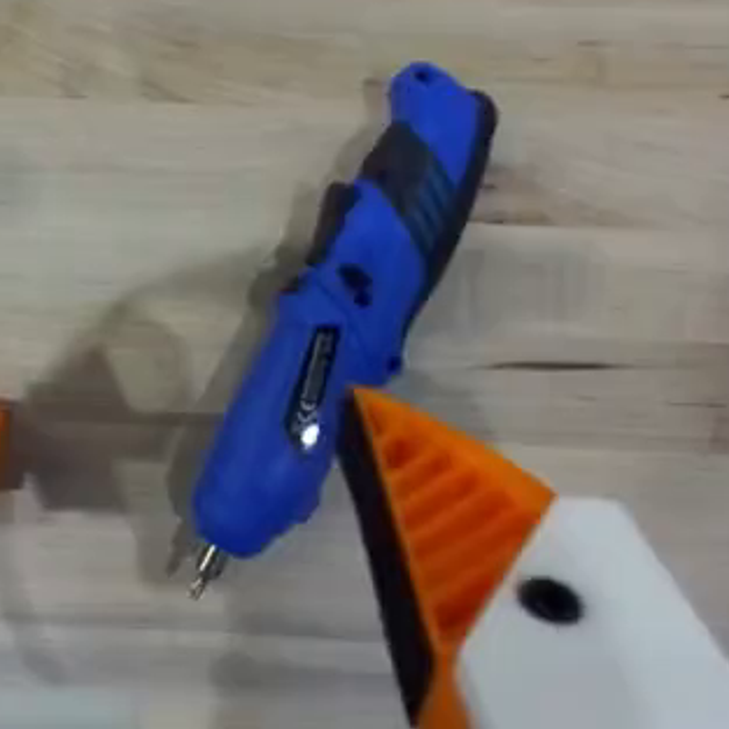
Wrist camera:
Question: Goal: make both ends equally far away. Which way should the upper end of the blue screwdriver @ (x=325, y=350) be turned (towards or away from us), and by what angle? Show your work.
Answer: Ends: upper (x=469, y=81); lower (x=193, y=596)
Axis, lower to upper (right, down, forward): (0.45, -0.88, 0.14)
Result: Turn it towards us by 9 deg.

